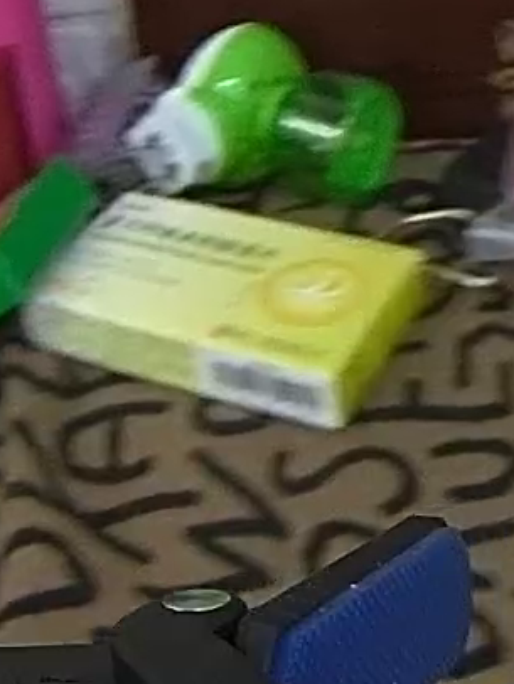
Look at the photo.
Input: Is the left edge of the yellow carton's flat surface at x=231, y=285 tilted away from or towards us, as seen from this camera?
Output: away from us
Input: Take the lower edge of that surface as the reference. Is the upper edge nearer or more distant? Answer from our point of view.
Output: more distant
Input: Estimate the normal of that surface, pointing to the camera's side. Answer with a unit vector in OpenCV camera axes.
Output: x=-0.17, y=-0.77, z=-0.61
